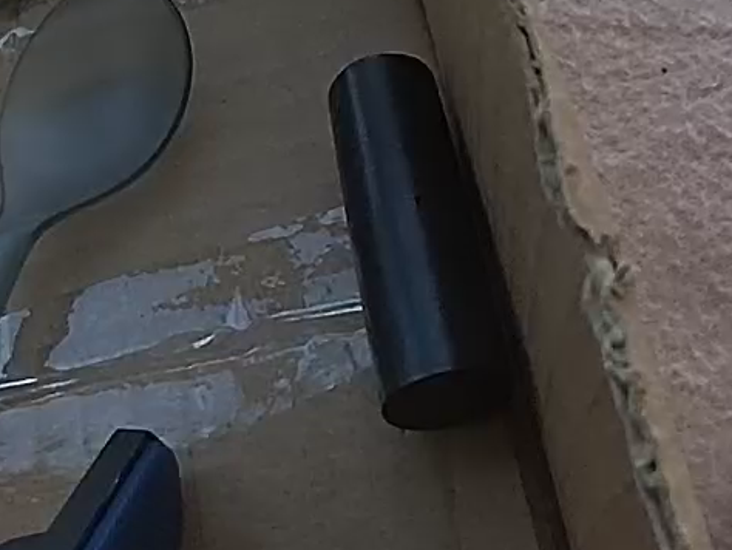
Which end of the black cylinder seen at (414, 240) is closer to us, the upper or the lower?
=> The lower end.
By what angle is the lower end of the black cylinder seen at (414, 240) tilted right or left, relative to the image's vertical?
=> 11° right.
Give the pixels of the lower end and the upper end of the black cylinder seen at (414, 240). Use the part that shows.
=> (452, 426) and (379, 54)
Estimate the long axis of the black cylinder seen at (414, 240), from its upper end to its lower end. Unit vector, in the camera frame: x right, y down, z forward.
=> [0.14, 0.86, -0.49]
